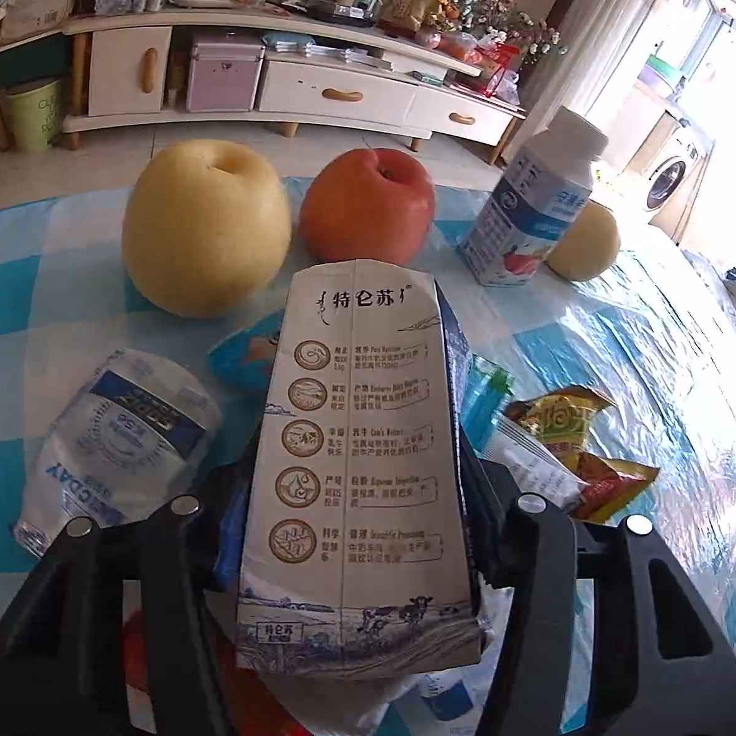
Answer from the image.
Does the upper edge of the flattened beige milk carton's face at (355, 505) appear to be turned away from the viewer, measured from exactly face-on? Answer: Yes
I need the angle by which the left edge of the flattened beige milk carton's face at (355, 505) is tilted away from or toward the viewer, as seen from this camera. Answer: Away from the viewer by 3 degrees
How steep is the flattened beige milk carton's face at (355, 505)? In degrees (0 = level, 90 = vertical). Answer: 20 degrees
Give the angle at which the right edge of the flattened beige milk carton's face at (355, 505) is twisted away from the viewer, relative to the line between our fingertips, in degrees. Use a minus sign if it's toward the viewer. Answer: -3
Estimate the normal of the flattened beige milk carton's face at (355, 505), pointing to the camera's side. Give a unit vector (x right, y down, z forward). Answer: x=-0.02, y=-0.55, z=-0.84
